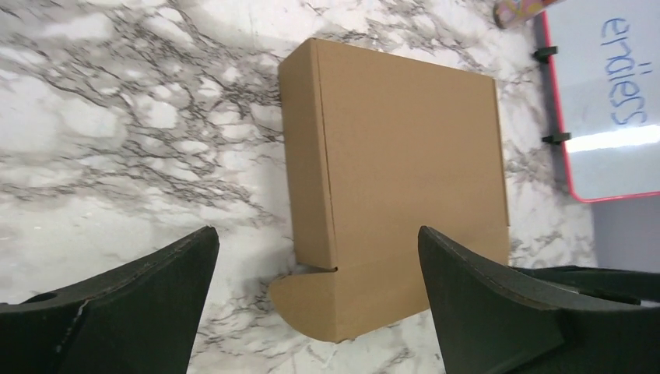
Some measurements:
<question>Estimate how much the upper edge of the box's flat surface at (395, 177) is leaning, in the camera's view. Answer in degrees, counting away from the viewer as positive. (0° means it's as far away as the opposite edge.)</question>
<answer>7</answer>
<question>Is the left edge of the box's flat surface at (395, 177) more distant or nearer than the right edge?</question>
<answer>Nearer</answer>
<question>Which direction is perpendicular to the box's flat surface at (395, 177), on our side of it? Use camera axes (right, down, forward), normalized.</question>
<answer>x=0.55, y=-0.06, z=-0.83</answer>
